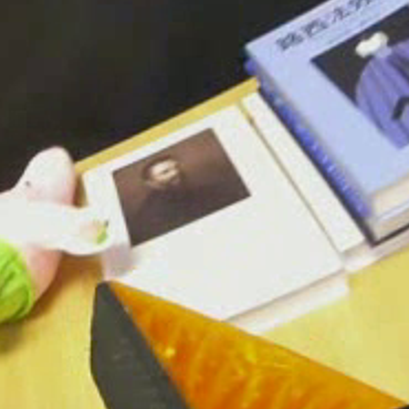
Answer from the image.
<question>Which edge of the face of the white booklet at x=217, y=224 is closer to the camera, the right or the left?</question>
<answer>Right</answer>
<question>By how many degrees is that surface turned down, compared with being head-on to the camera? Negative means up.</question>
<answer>-43</answer>
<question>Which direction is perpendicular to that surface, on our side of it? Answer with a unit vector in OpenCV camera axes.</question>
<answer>(-0.33, -0.67, -0.67)</answer>
